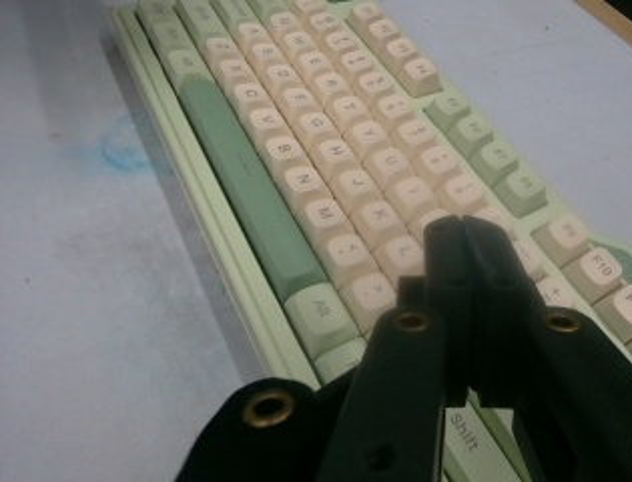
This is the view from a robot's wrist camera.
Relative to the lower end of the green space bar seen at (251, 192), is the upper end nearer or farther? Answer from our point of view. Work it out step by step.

Ends: upper (192, 79); lower (304, 292)
Axis, lower to upper (right, down, forward): (-0.42, -0.75, 0.52)
Result: farther

